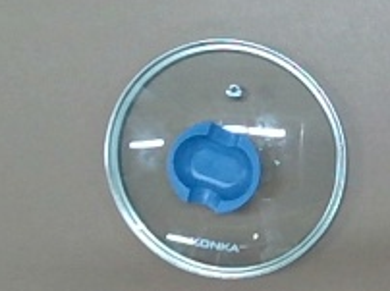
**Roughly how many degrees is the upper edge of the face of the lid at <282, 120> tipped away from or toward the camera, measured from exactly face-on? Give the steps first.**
Normal (right, down, forward): (-0.21, 0.08, -0.97)
Result: toward by 3 degrees

